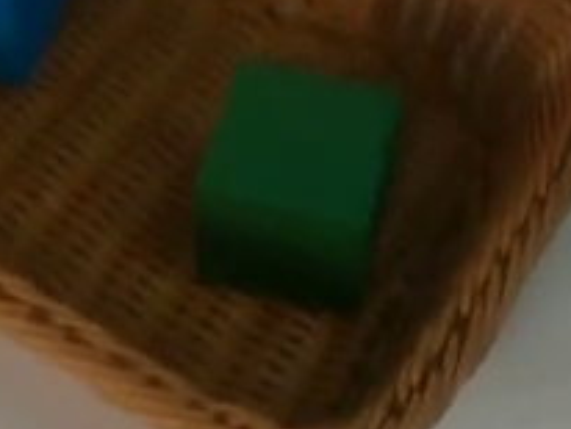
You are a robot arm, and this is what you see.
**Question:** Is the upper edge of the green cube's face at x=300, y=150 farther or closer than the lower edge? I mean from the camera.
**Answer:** Farther.

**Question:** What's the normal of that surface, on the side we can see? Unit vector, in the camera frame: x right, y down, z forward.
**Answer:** [0.00, -0.52, -0.85]

